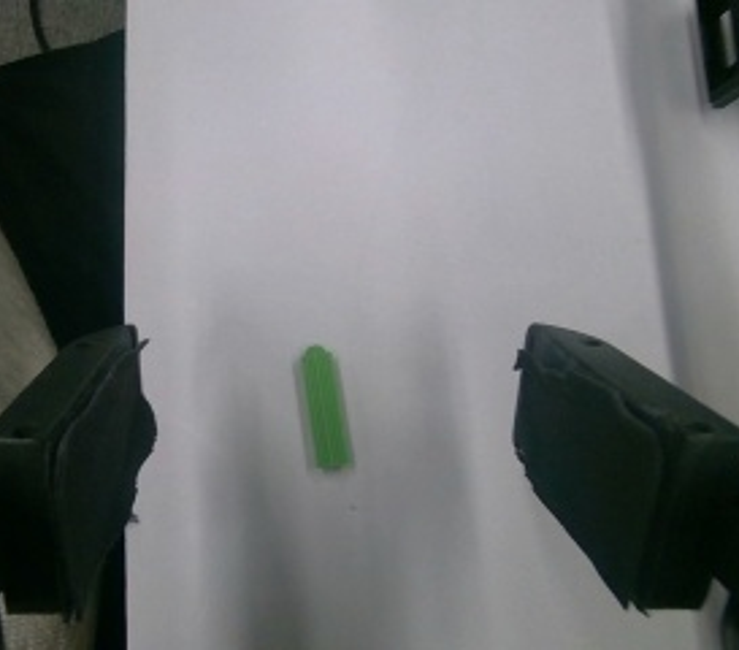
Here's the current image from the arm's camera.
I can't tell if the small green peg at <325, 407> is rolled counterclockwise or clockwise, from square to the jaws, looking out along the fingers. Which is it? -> CCW.
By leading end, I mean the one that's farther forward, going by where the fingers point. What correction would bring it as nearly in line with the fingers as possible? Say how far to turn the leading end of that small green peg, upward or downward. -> Turn it down by 65°.
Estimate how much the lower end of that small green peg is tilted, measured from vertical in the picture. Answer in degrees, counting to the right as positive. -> 10
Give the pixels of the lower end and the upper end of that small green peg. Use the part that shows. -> <336, 469> and <314, 347>
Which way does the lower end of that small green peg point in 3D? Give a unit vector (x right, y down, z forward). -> [0.19, 0.98, -0.10]
